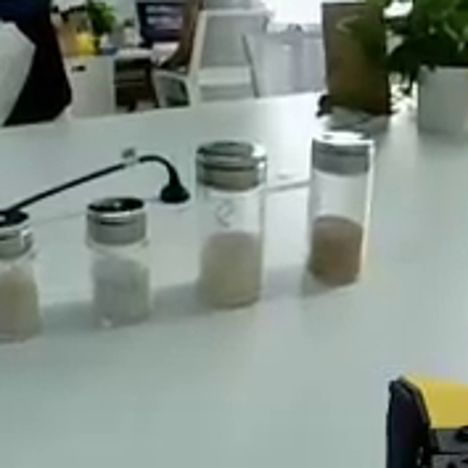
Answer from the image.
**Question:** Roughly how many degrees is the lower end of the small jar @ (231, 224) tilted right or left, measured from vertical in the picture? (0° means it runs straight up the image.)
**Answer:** 0°.

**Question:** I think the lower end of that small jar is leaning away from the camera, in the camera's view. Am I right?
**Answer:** Yes.

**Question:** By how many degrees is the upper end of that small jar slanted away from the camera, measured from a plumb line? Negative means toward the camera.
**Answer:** -1

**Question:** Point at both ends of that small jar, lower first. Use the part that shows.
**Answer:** (231, 308) and (230, 141)

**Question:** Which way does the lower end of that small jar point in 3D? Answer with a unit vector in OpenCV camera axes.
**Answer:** [0.01, 0.92, 0.40]

